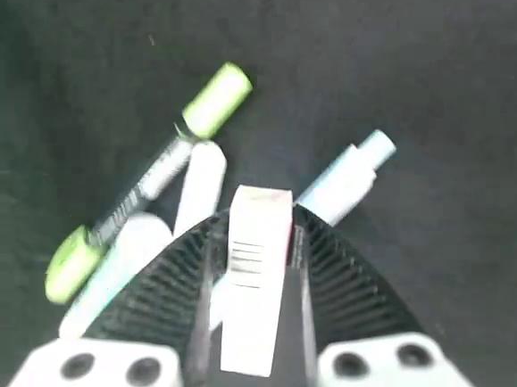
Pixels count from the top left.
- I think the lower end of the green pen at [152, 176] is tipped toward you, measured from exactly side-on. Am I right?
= No.
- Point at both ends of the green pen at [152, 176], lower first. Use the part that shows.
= [43, 295] and [246, 74]
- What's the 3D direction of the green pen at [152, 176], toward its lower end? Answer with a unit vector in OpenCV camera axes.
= x=-0.66, y=0.60, z=0.44
